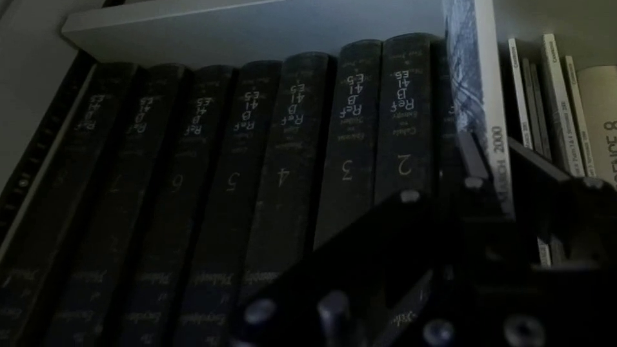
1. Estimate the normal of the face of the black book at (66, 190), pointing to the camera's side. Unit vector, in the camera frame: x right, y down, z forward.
x=-0.36, y=-0.40, z=-0.84
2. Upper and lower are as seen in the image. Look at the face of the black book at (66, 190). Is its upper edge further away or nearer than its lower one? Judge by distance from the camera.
further away
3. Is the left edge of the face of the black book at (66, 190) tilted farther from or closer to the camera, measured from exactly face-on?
farther
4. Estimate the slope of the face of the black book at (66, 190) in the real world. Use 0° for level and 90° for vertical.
90°
